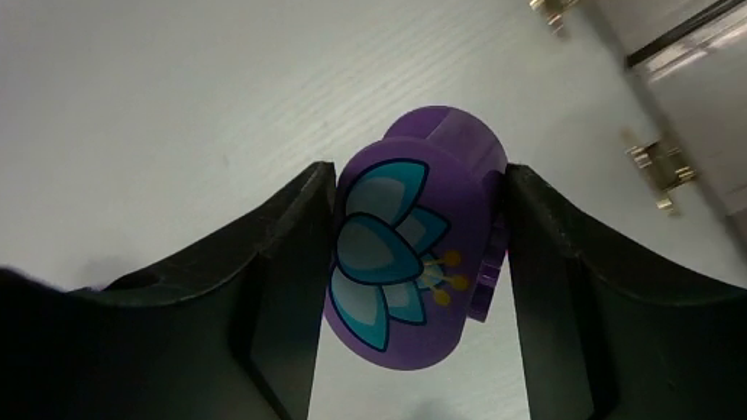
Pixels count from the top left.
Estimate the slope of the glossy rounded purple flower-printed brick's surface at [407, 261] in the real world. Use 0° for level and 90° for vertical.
11°

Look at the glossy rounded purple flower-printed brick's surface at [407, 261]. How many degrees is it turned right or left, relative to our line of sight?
20° left

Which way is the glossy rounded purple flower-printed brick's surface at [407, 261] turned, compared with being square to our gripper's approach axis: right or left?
Left

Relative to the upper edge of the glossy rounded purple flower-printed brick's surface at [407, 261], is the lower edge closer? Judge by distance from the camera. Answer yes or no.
No

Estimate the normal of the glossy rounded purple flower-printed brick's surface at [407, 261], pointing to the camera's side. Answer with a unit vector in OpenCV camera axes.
[-0.35, 0.38, -0.85]

